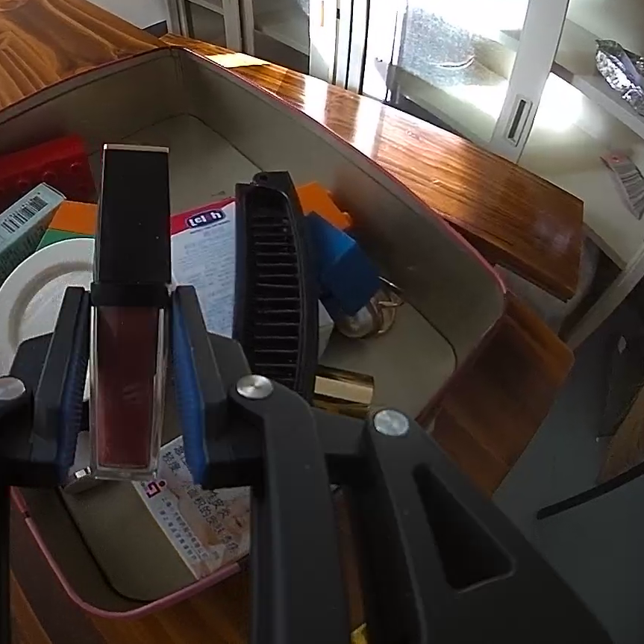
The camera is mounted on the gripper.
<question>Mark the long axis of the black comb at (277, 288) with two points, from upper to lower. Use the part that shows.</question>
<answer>(258, 174) and (289, 403)</answer>
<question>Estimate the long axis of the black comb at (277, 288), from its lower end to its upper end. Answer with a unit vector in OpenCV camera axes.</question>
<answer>(-0.18, -0.87, 0.46)</answer>
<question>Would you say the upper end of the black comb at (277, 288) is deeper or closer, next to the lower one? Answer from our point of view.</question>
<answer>deeper</answer>
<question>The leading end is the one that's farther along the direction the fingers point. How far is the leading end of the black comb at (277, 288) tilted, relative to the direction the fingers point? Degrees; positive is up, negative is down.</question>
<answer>29</answer>
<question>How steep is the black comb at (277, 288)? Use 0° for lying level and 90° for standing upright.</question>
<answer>1°</answer>
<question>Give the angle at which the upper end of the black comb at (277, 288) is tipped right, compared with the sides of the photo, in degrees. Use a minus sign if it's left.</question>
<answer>-8</answer>
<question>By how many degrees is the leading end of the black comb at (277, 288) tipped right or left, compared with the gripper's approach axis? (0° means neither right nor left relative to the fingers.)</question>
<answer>5° right</answer>
